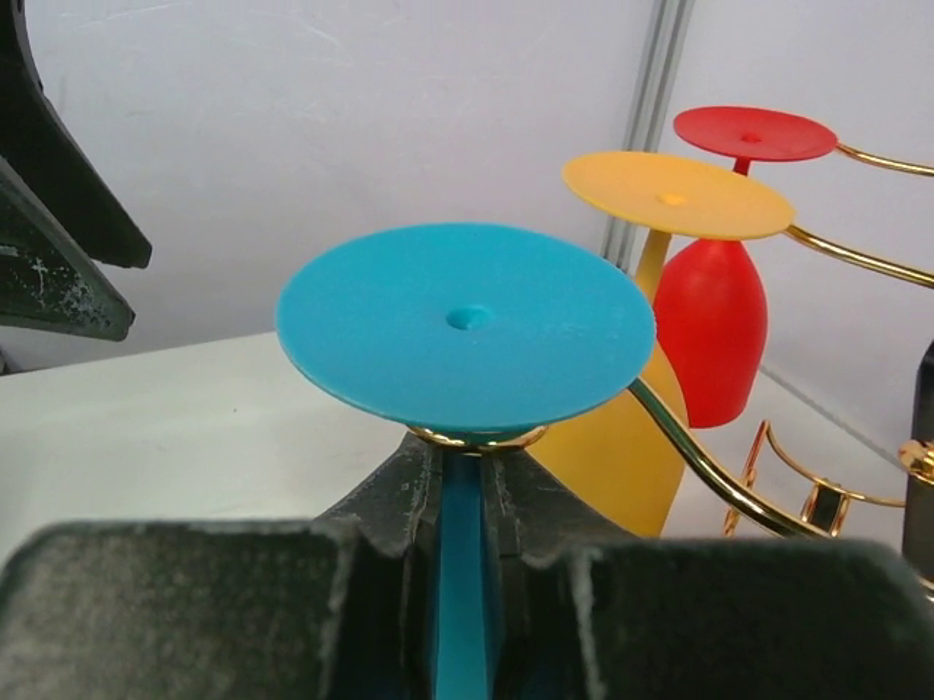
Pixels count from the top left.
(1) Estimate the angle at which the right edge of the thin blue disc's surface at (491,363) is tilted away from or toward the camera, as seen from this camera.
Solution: 6° away from the camera
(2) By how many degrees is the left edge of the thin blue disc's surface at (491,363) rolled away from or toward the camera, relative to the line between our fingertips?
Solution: 2° toward the camera
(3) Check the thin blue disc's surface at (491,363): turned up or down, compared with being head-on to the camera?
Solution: Up
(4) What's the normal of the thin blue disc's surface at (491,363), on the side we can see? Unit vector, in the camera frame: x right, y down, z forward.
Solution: (0.04, -0.78, -0.62)
